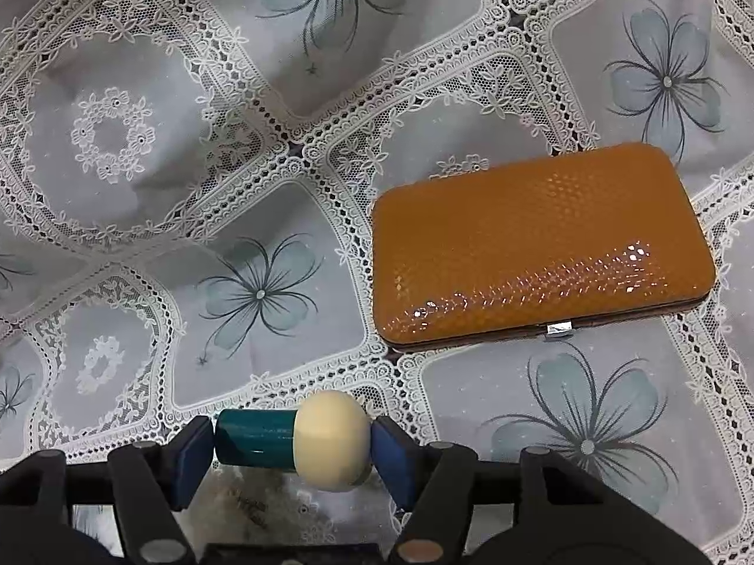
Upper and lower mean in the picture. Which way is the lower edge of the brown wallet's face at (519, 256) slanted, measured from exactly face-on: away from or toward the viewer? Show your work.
Normal (right, down, forward): [-0.34, -0.42, -0.84]
Result: toward the viewer
